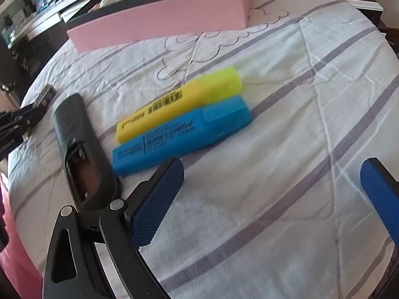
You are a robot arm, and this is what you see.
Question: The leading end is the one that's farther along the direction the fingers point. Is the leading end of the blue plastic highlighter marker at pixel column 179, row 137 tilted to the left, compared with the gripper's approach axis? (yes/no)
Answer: No

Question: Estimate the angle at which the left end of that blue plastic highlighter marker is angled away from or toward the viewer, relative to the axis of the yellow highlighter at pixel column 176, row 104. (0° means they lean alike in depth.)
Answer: 0°

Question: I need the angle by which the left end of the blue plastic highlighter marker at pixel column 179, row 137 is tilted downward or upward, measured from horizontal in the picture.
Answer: 22° downward

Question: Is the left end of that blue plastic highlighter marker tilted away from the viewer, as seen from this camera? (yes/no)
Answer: Yes

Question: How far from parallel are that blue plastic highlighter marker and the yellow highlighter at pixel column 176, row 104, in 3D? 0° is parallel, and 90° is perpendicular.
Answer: 3°

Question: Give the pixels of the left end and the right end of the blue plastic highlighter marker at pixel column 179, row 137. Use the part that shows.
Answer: column 111, row 164 and column 249, row 108

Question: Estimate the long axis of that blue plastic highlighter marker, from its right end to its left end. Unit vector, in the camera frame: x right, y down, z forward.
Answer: (-0.91, 0.37, 0.17)

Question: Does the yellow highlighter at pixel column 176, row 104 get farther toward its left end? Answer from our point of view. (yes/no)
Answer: Yes

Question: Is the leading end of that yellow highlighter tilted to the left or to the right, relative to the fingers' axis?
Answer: To the right

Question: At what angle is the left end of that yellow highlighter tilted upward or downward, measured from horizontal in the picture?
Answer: 26° downward

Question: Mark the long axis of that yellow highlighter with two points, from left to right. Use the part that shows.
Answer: column 115, row 135 and column 238, row 75

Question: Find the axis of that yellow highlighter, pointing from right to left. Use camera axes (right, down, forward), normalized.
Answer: (-0.89, 0.42, 0.18)

